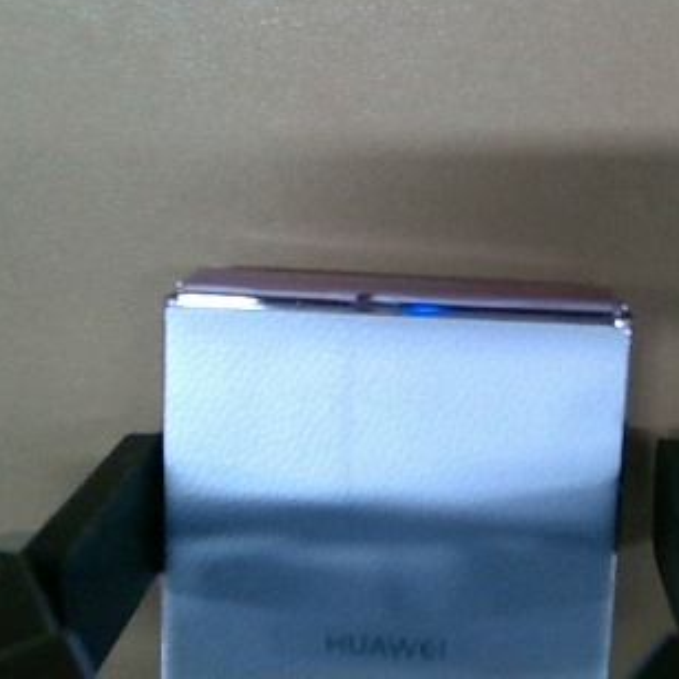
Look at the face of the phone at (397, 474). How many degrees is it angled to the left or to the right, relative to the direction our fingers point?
1 degree left.
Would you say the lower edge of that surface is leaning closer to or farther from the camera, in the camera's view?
Farther.
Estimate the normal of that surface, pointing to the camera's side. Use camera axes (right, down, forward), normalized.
x=-0.17, y=0.28, z=-0.95
